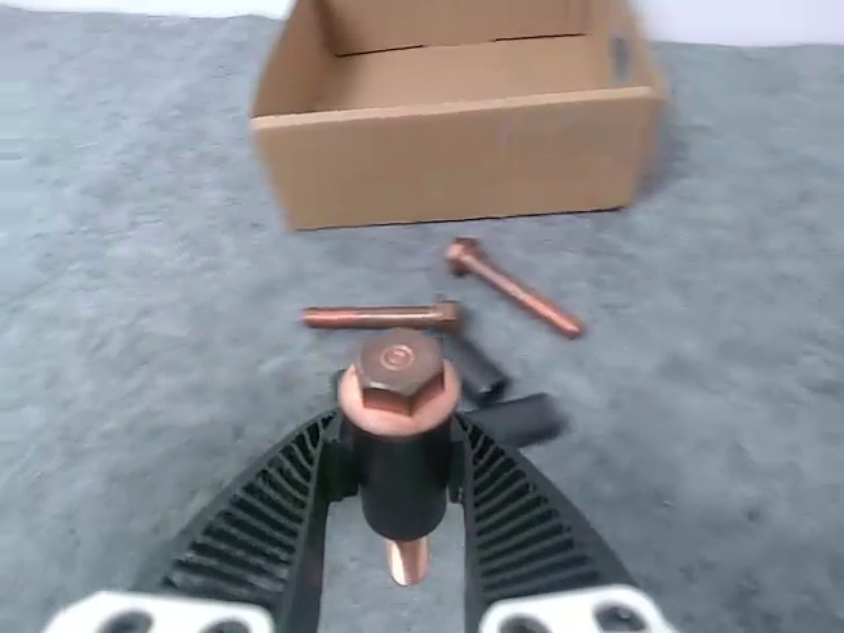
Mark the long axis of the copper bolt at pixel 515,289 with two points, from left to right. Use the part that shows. 449,246 and 581,333
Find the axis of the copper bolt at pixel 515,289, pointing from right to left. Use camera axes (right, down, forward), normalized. x=-0.72, y=-0.54, z=0.42
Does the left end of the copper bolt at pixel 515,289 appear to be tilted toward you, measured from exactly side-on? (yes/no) no
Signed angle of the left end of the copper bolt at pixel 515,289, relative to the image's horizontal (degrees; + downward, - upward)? -34
